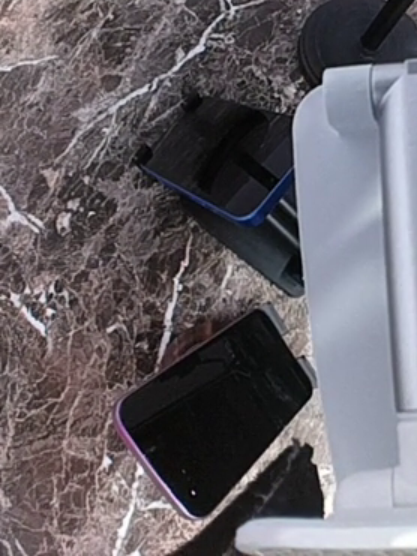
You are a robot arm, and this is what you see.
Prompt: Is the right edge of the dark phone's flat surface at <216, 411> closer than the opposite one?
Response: No

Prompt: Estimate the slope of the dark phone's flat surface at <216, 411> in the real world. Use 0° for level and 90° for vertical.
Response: 47 degrees

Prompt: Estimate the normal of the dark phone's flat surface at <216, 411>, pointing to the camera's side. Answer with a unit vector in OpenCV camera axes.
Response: x=0.60, y=-0.45, z=-0.66

